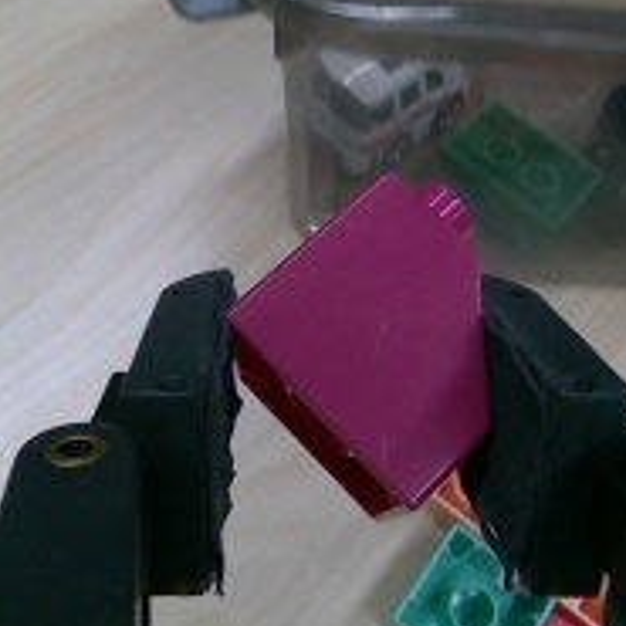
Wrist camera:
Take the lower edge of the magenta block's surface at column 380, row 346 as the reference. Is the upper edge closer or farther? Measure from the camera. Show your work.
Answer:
Normal (right, down, forward): x=0.09, y=-0.30, z=-0.95
Result: farther
